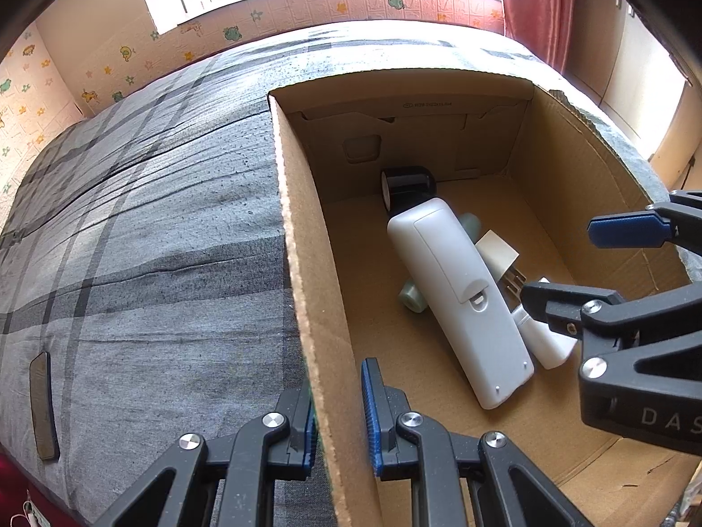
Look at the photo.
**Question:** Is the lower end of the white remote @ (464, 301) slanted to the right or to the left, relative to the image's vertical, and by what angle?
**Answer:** to the right by 28 degrees

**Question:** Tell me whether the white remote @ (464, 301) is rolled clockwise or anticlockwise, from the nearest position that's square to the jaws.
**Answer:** anticlockwise

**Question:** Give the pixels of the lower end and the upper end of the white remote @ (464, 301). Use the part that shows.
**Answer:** (509, 400) and (408, 207)

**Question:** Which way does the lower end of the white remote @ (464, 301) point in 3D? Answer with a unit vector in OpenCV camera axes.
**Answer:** x=0.49, y=0.85, z=-0.18

